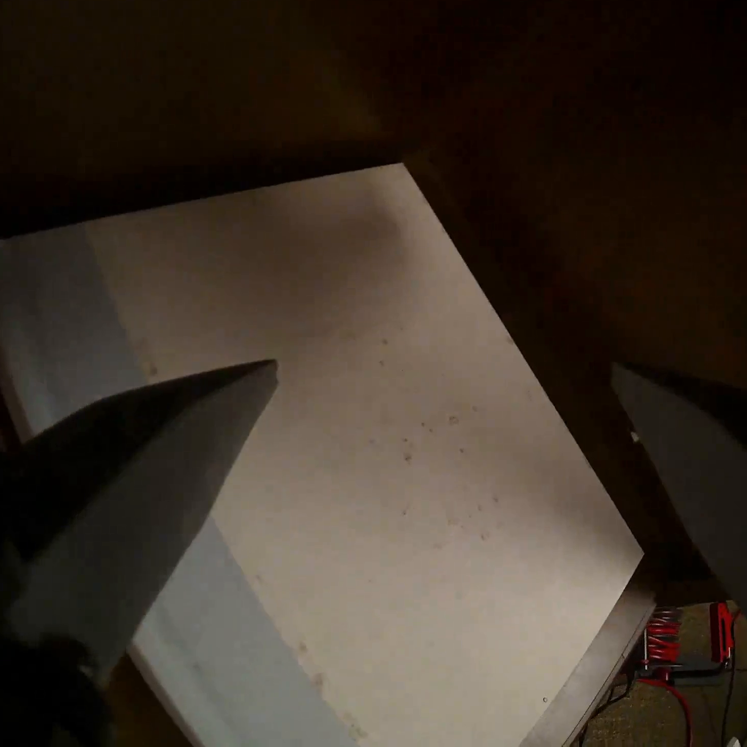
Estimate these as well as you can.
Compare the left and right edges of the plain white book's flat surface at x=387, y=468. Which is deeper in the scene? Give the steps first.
Normal (right, down, forward): (0.46, -0.29, -0.84)
Result: right
